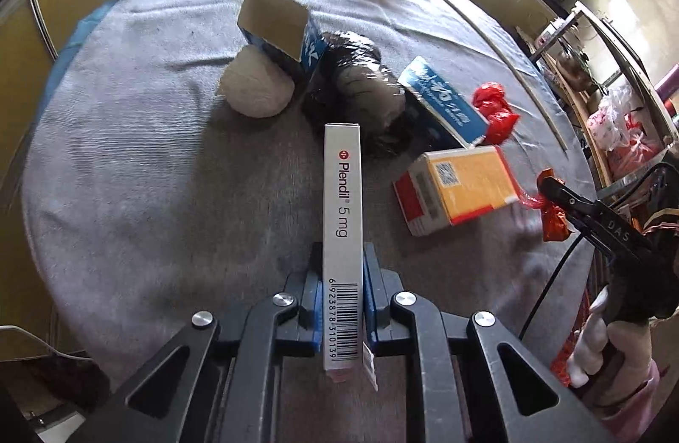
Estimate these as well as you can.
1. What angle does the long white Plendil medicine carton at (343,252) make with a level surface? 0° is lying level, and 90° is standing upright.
5 degrees
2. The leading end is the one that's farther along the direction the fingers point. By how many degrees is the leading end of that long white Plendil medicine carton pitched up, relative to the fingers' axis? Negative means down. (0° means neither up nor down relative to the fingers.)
56
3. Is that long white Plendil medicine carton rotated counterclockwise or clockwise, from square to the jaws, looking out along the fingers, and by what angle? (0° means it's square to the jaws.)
0 degrees
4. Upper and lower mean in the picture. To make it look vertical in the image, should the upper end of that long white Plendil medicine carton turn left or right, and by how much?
0 degrees
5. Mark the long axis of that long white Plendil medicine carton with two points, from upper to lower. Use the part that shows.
(342,123) and (343,380)
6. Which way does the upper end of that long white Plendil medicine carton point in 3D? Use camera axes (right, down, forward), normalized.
[0.00, -0.98, 0.18]
